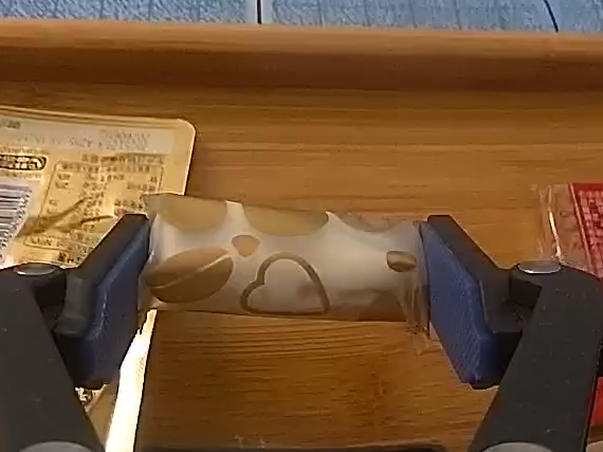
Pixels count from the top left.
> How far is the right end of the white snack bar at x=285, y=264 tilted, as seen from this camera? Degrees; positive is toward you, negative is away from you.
-2
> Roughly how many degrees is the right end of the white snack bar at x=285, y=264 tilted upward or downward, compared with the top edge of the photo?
down by 7°
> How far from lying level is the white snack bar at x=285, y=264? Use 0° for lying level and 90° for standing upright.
0°
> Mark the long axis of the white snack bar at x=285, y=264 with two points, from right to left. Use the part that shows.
x=431, y=279 and x=139, y=243
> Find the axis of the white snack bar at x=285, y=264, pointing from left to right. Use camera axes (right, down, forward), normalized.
x=0.99, y=0.13, z=0.04
